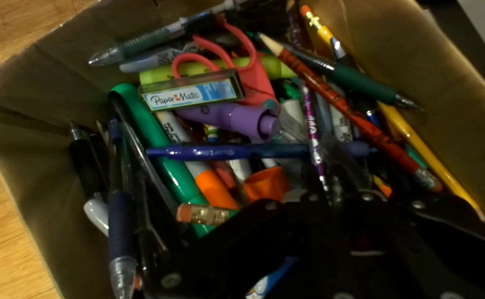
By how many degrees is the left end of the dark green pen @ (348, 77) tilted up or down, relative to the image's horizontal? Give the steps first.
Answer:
Ends: left (278, 44); right (421, 112)
Result: up by 25 deg
